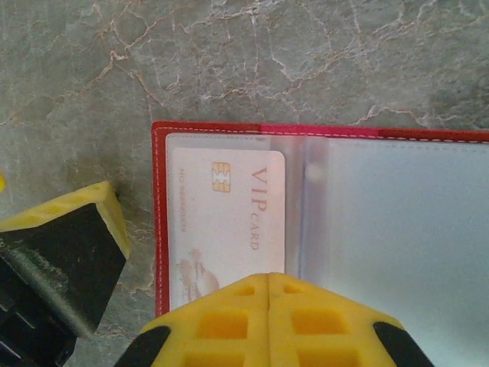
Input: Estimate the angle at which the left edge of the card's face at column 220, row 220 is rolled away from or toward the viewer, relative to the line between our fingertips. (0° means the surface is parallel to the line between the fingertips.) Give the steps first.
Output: Normal (right, down, forward): (-0.57, 0.14, -0.81)
Line between the fingertips: (1.00, 0.00, -0.07)
Result: Away by 31 degrees
